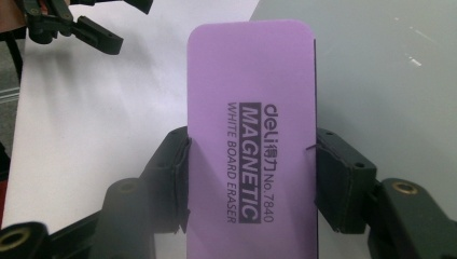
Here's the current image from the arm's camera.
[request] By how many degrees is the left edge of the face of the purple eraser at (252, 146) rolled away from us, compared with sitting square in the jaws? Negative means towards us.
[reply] 6
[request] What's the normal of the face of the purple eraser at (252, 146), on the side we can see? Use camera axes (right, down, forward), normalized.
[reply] x=-0.10, y=-0.01, z=-0.99
